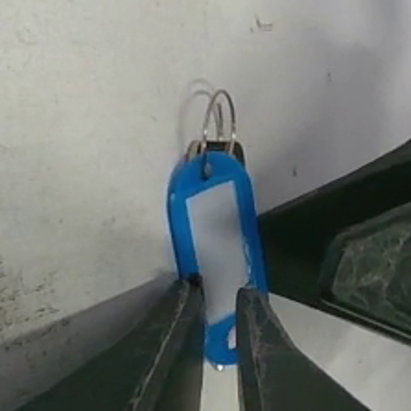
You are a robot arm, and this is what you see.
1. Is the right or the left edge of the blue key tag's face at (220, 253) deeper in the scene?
right
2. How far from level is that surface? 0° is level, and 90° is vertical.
16°
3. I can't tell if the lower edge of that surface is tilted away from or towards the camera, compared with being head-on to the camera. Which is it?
away
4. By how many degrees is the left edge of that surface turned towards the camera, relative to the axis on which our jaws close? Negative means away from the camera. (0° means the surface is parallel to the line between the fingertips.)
47
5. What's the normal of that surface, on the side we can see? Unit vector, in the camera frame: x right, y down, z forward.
[0.69, 0.09, -0.72]
